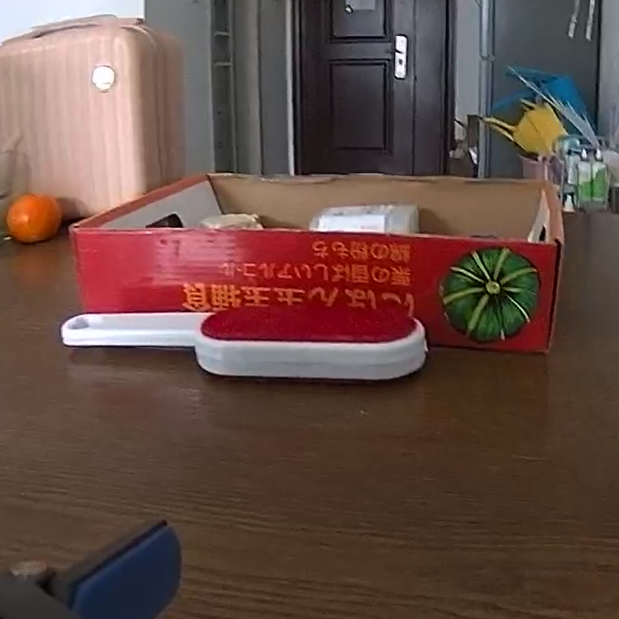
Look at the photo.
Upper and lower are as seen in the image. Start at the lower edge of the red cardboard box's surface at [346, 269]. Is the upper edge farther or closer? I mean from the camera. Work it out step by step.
Normal (right, down, forward): (-0.28, 0.36, -0.89)
Result: Closer
